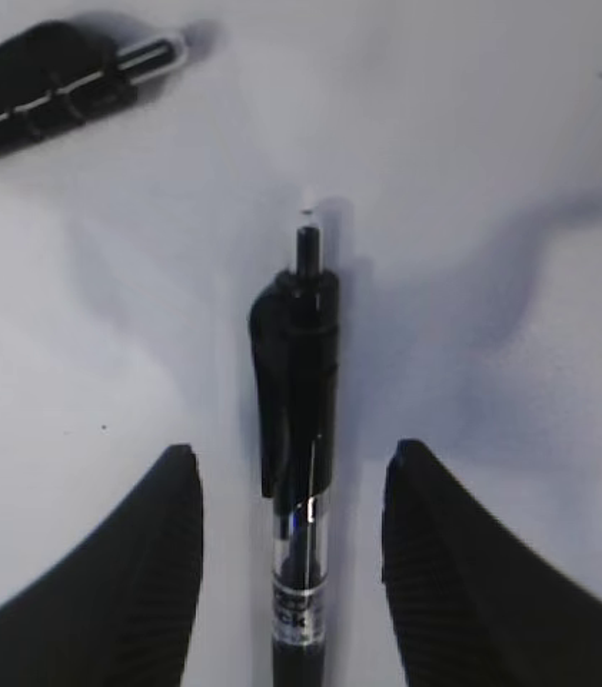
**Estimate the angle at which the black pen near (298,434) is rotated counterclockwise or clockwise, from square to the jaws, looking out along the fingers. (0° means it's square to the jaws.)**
0°

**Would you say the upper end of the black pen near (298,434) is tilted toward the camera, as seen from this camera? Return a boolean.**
true

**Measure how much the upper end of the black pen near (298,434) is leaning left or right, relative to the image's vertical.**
0°

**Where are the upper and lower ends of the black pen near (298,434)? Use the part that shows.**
(300,211) and (296,686)

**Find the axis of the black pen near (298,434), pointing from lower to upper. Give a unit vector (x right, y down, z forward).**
x=0.01, y=-0.92, z=-0.40

